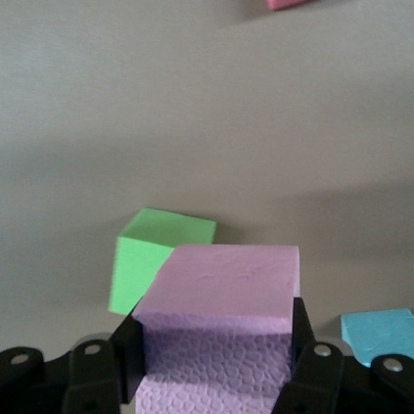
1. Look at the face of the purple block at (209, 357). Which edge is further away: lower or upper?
the lower edge
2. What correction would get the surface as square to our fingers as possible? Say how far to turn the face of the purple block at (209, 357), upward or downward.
0°
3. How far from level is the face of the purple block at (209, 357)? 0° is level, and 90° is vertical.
11°
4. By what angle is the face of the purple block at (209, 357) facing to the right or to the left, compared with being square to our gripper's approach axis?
5° to the left
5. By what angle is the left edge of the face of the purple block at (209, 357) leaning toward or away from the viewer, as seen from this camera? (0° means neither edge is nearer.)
12° away from the viewer
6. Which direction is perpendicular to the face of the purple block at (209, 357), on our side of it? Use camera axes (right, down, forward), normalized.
x=-0.19, y=0.15, z=-0.97
